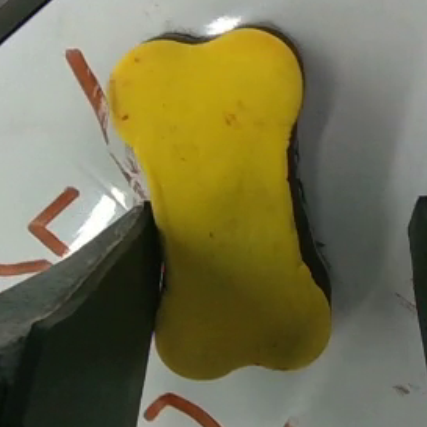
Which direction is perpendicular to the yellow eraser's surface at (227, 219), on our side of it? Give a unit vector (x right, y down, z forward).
[-0.04, 0.22, -0.97]

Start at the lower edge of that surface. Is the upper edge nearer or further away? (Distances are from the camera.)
Nearer

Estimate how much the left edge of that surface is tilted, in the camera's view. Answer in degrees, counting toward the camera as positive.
-1

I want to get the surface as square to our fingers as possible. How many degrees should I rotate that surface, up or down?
Turn it 44° down

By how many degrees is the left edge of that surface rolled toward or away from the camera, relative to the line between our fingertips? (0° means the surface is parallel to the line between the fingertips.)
5° toward

